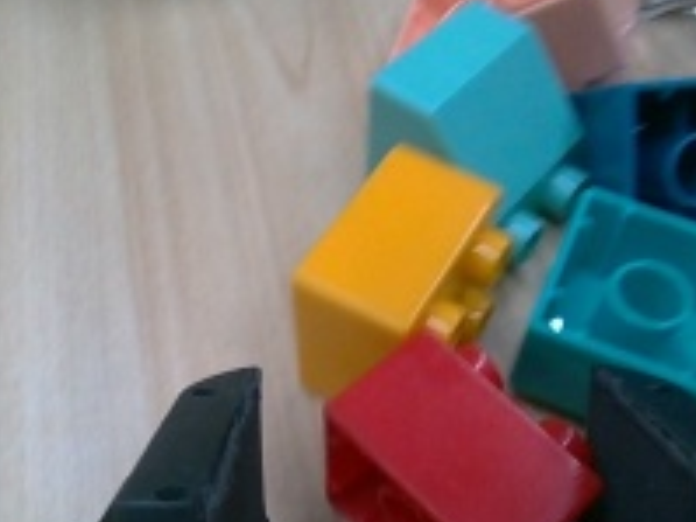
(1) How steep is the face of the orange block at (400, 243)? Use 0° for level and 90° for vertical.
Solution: 1°
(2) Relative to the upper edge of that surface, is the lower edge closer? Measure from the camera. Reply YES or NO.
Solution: YES
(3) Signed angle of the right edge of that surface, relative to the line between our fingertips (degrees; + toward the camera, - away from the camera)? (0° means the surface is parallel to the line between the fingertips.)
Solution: 0
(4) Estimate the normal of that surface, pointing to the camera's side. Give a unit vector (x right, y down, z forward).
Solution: [-0.01, -0.61, -0.79]
